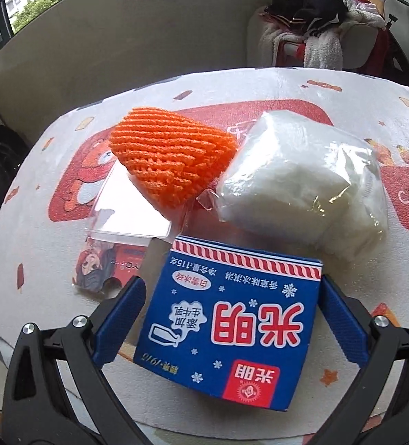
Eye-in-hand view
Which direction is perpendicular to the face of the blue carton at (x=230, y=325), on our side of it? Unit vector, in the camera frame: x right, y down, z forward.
[-0.22, -0.48, -0.85]

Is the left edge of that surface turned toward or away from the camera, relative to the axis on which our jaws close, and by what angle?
7° away

